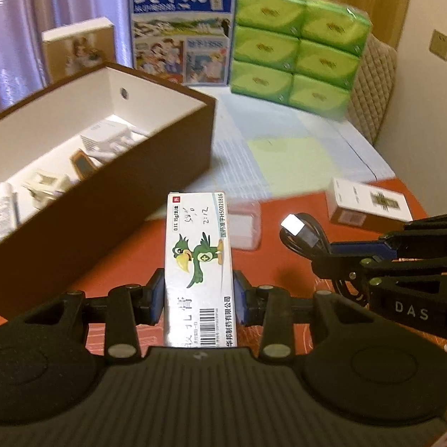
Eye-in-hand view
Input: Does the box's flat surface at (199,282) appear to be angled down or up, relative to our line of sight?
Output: Up
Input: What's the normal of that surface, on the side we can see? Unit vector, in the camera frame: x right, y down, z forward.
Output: x=0.07, y=-0.46, z=-0.88
